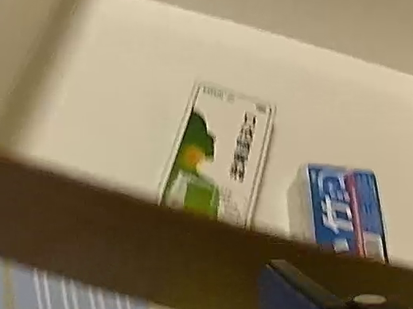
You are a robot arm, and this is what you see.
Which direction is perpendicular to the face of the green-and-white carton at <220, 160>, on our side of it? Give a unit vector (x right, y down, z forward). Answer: x=0.23, y=-0.53, z=-0.81
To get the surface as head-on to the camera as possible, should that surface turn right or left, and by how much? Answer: turn it left by 17°
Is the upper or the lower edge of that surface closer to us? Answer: the lower edge
